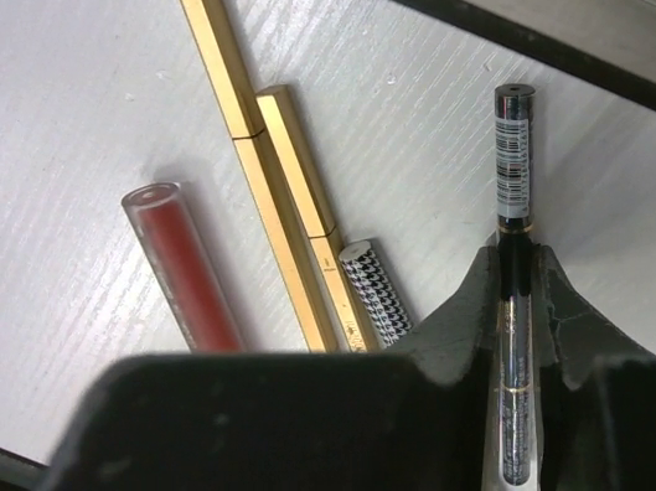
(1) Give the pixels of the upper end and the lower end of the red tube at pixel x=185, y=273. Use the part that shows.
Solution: x=146, y=186 and x=222, y=359
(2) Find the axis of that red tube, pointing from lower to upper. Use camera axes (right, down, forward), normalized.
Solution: [-0.24, -0.85, -0.46]
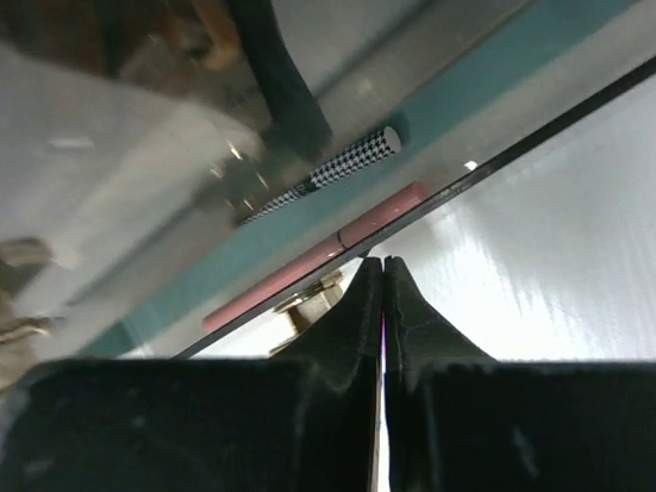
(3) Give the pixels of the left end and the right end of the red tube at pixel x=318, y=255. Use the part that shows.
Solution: x=204, y=329 and x=425, y=187
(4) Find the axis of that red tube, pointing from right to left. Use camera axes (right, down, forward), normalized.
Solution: [-0.68, 0.44, 0.58]
